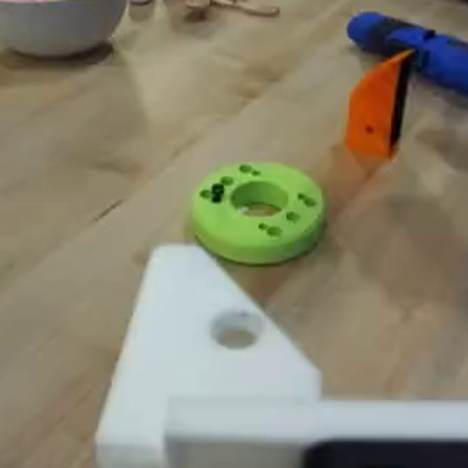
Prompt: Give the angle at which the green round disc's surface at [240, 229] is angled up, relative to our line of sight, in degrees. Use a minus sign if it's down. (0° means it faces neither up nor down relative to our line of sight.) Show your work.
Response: Normal (right, down, forward): (-0.02, -0.73, -0.68)
Result: 48

